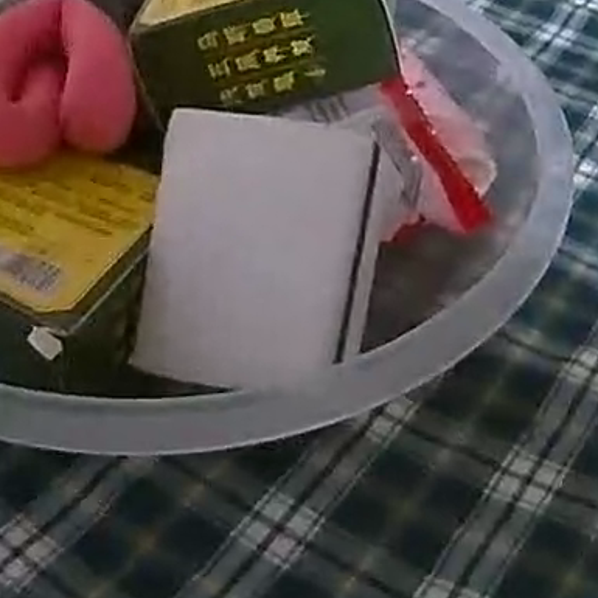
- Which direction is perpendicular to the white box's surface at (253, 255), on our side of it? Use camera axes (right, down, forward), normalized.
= (-0.24, -0.13, -0.96)
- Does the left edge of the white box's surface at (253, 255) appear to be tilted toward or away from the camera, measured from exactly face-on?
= away from the camera
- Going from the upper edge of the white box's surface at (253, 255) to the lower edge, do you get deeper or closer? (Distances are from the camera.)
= closer
